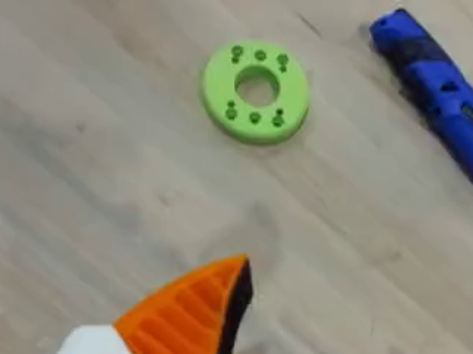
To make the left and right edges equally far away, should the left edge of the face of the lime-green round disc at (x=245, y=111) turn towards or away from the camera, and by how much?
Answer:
Turn it away from the camera by 2 degrees
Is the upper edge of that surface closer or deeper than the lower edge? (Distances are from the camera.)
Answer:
Deeper
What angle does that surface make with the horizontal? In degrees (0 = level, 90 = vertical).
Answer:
2 degrees
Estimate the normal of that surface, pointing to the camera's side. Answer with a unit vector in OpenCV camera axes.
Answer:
x=0.01, y=-0.31, z=-0.95
